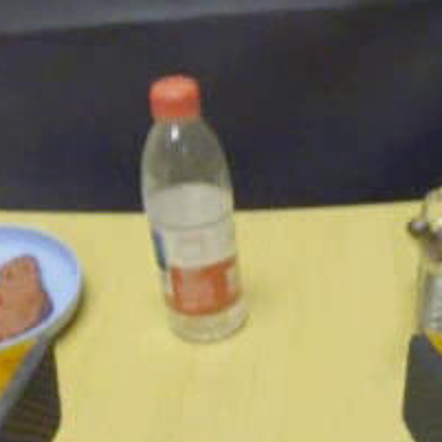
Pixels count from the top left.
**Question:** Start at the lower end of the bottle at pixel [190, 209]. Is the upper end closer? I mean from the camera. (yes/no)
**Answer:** yes

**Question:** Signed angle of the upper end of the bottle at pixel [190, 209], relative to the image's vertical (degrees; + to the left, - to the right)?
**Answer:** 8

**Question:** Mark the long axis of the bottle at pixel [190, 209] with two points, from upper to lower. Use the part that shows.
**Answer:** [172, 77] and [210, 340]

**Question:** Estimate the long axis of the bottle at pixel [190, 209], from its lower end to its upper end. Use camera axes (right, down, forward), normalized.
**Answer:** (-0.09, -0.89, -0.45)

